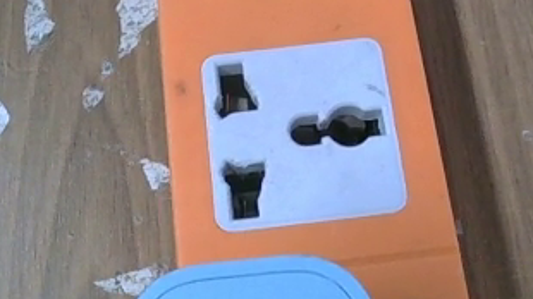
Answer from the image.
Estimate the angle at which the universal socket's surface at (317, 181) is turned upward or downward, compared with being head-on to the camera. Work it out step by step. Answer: Normal (right, down, forward): [-0.05, -0.34, -0.94]
Result: Up by 17 deg.
